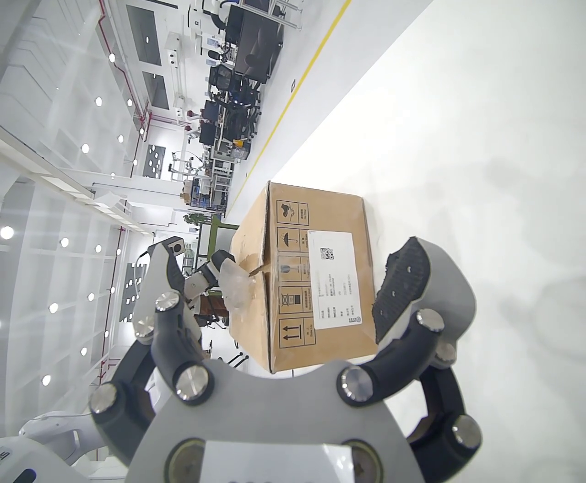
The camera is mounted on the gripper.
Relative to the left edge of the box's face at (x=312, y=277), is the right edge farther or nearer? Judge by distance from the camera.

farther

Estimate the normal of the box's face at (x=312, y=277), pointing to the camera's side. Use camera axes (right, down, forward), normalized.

(0.35, -0.14, -0.92)

